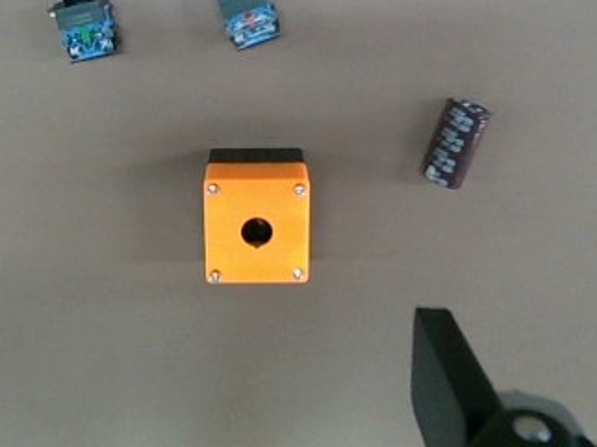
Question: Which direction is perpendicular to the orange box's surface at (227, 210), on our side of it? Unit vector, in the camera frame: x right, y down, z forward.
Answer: [0.05, 0.42, -0.91]

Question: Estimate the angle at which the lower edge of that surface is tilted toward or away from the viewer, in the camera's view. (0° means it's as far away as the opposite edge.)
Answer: 24 deg away from the viewer

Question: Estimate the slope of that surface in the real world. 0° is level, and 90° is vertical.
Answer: 2 deg

